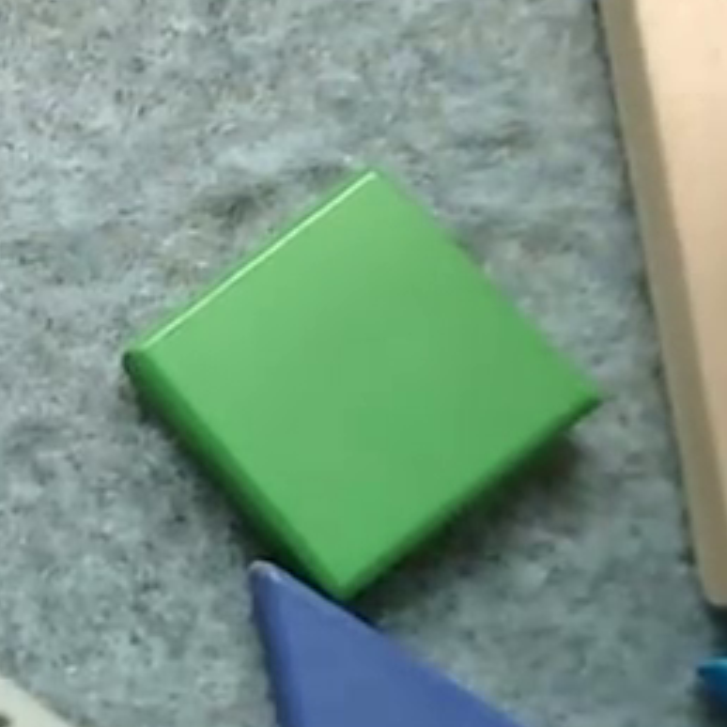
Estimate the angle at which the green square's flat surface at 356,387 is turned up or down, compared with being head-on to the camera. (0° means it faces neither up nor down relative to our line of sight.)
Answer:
up by 15 degrees
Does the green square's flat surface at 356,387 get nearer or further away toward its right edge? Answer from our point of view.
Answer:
further away
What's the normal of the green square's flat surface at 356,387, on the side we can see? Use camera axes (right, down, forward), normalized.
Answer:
(0.22, -0.26, -0.94)
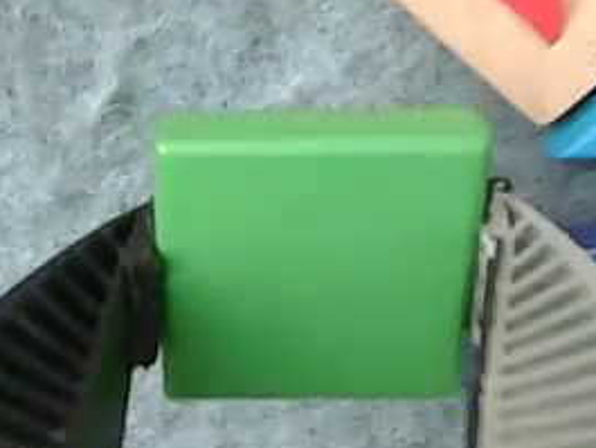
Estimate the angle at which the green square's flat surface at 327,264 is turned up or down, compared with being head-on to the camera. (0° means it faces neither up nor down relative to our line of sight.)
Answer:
down by 32 degrees
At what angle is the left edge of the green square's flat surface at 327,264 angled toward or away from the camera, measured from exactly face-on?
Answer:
toward by 2 degrees
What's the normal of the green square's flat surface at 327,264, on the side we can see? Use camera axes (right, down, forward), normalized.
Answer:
(0.00, 0.50, -0.87)
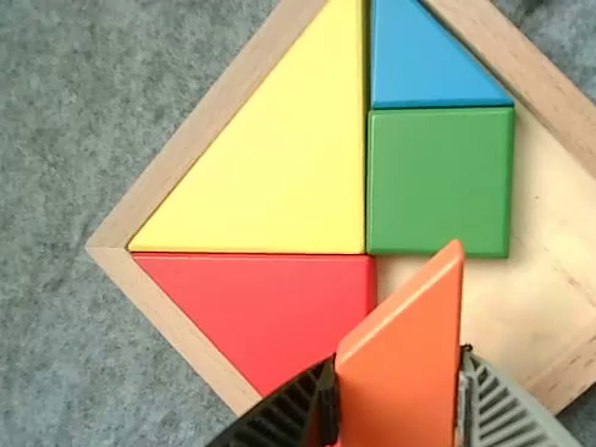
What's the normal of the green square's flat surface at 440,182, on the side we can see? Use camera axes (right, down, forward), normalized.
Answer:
(-0.34, -0.01, -0.94)
